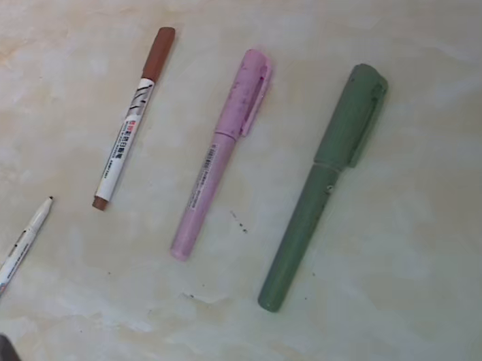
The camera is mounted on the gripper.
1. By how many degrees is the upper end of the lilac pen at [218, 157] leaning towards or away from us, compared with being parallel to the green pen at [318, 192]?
Away by 1°.
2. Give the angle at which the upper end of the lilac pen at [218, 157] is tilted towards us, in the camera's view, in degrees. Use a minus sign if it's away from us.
-13
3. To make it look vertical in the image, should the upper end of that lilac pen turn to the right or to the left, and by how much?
Turn it left by 23°.
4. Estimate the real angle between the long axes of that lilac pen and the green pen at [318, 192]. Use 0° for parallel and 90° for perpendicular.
2°.
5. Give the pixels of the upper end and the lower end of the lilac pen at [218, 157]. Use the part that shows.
[263, 51] and [176, 258]
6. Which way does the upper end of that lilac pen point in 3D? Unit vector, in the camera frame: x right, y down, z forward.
x=0.37, y=-0.91, z=0.19
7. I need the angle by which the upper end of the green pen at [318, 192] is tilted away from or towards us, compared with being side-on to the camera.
Away by 13°.
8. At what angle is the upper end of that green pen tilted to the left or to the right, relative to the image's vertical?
Right by 25°.
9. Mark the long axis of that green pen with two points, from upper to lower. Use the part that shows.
[376, 67] and [263, 308]
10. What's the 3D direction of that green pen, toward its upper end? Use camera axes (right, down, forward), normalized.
x=0.41, y=-0.89, z=0.18
